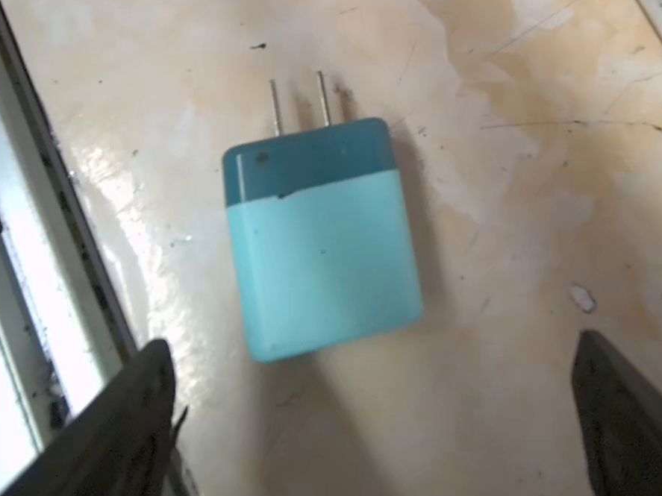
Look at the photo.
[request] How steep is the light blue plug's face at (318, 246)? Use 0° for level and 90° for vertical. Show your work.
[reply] Normal (right, down, forward): [0.02, 0.08, -1.00]
Up: [-0.02, 0.00, -1.00]
Result: 5 degrees
